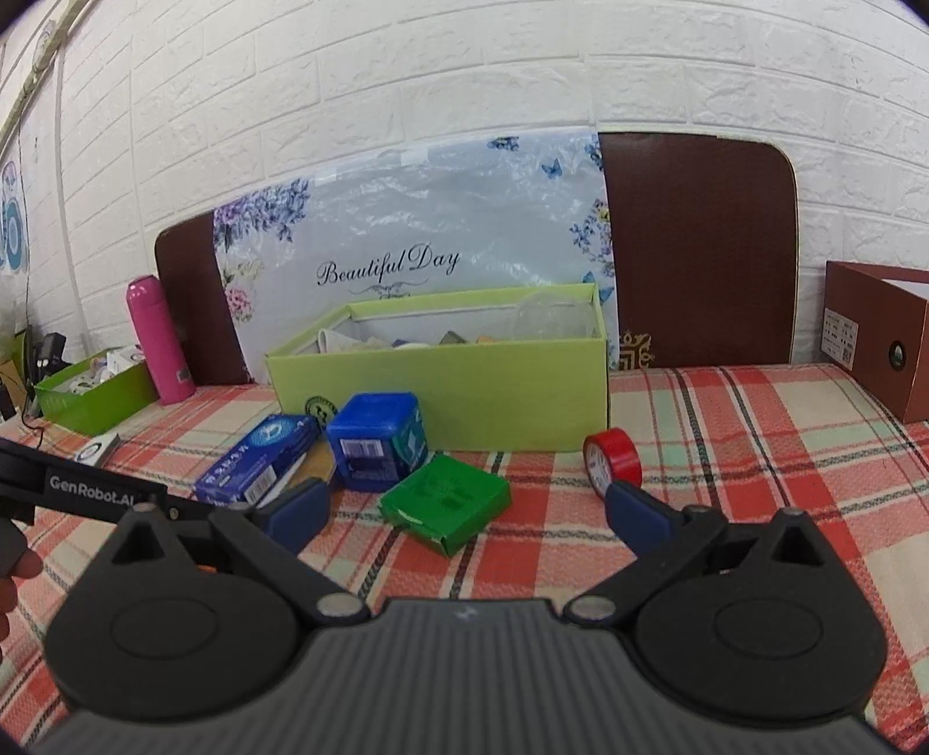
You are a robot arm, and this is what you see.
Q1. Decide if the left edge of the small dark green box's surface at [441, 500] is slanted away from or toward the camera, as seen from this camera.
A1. Away from the camera.

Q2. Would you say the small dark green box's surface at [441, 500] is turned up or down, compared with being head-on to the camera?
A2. Up.

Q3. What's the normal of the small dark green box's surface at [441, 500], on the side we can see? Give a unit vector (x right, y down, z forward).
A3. [-0.14, -0.89, -0.44]

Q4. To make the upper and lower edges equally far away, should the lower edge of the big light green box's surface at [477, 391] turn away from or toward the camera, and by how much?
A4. Turn it 30° toward the camera.

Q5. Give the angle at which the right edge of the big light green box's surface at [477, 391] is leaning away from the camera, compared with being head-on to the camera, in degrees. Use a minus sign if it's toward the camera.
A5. -14

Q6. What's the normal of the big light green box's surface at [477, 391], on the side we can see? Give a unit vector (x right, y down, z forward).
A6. [-0.24, 0.45, -0.86]

